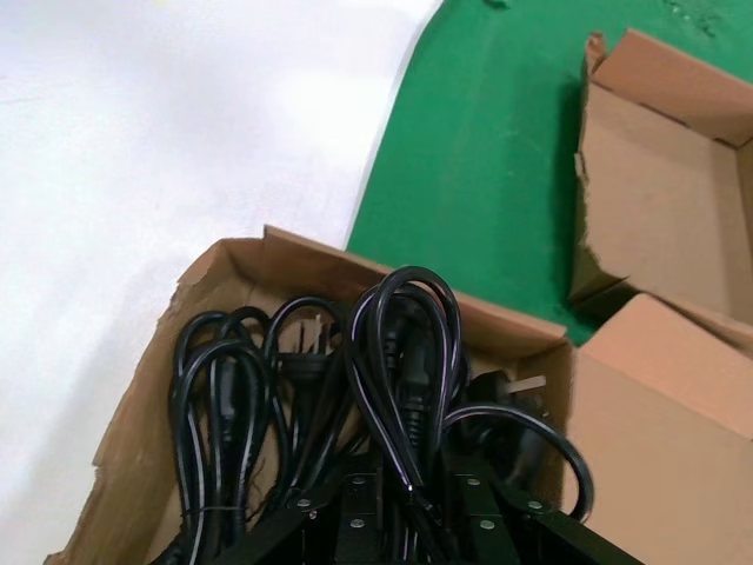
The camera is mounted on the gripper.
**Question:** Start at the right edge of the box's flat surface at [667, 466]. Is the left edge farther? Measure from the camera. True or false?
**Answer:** False.

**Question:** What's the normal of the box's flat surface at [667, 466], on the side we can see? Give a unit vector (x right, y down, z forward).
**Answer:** [0.45, -0.27, -0.85]

